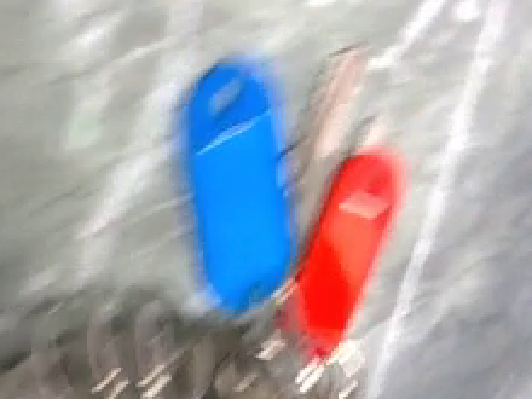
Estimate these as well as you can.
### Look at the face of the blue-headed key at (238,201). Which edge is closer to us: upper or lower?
Upper

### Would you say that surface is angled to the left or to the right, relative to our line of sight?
Right

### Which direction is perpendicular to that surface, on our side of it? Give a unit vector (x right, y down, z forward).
[0.65, 0.26, -0.71]

